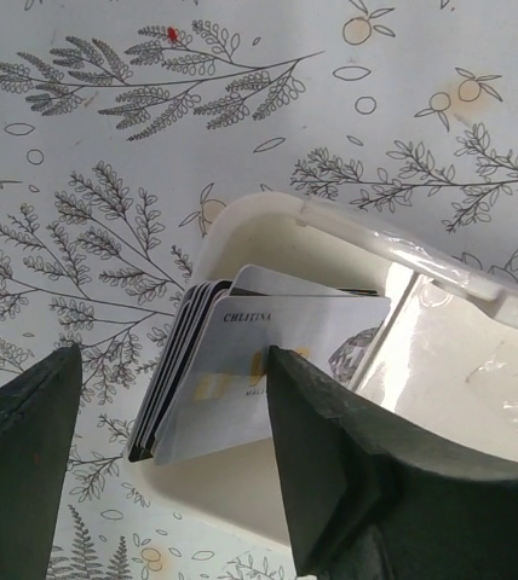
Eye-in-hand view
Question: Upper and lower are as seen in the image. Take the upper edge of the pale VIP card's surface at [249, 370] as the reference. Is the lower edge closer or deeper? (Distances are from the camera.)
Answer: Deeper

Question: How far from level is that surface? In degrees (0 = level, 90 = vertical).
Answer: 50 degrees

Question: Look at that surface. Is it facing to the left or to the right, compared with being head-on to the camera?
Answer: Right

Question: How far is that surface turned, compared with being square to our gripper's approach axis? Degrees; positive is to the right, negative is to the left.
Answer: 38

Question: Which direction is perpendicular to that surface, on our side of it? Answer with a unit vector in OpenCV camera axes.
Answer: x=0.69, y=0.48, z=-0.54

